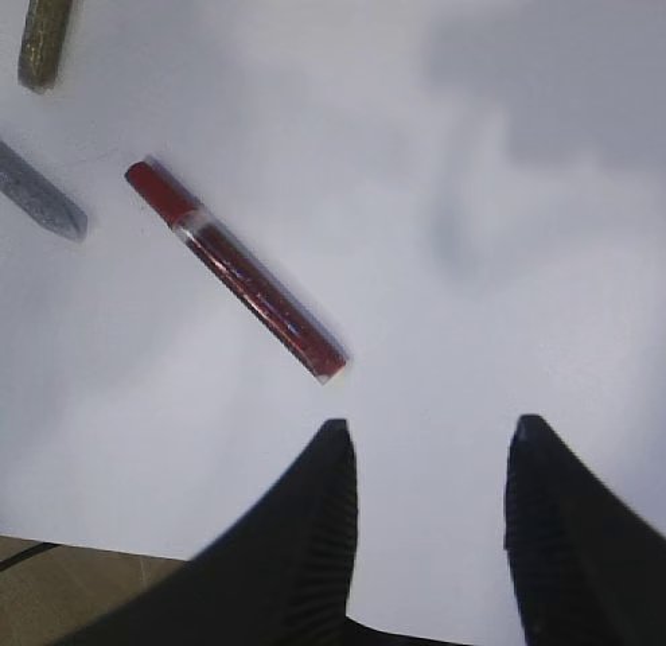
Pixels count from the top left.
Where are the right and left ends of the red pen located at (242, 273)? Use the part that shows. (340, 371) and (133, 165)
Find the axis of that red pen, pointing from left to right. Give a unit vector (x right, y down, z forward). x=0.70, y=0.70, z=-0.17
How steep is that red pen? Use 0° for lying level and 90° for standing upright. 1 degree.
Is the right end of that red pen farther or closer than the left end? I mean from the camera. Closer.
